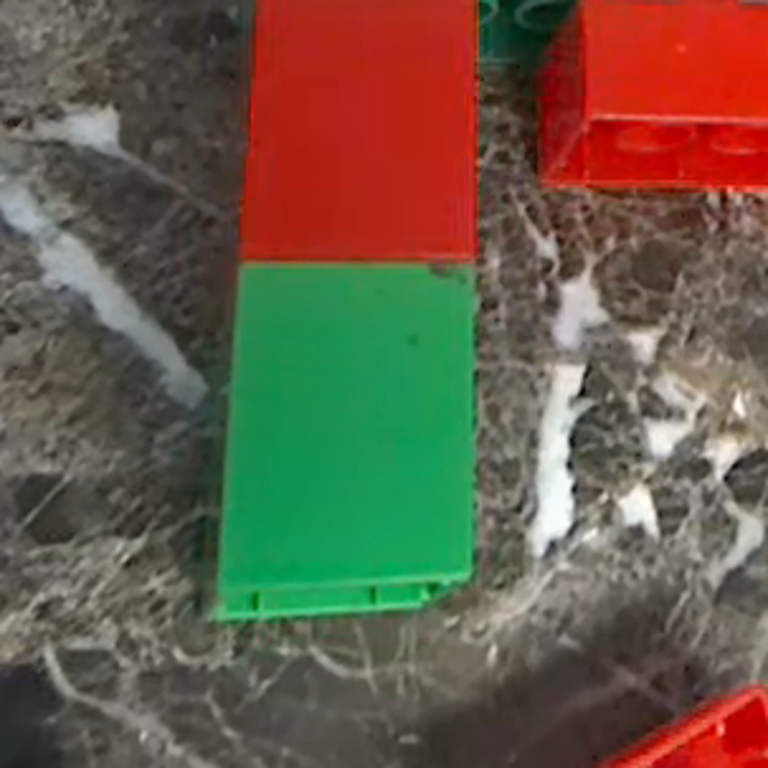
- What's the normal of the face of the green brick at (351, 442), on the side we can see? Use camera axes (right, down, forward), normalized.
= (0.14, -0.19, -0.97)
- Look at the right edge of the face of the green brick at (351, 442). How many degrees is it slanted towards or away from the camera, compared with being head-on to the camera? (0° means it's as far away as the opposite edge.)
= 7° away
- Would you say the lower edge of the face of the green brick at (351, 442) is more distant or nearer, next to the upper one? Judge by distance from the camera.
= nearer
